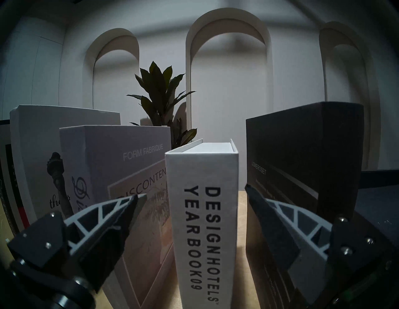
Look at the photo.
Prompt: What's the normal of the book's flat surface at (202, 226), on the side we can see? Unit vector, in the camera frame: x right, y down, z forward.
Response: (-0.17, 0.17, -0.97)

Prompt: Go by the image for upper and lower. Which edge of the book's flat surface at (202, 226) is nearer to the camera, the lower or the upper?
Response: The upper edge

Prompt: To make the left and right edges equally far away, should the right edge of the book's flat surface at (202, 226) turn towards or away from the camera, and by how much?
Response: Turn it 11° away from the camera

